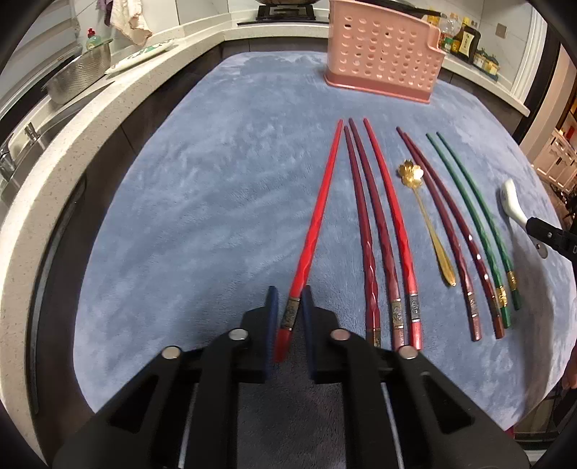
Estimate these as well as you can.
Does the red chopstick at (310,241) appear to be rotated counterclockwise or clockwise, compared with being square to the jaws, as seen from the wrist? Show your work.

Ends: upper (341,119); lower (274,362)
Axis, lower to upper (right, down, forward): x=0.28, y=-0.84, z=0.46
Fingers: x=-0.01, y=-0.27, z=0.96
Result: clockwise

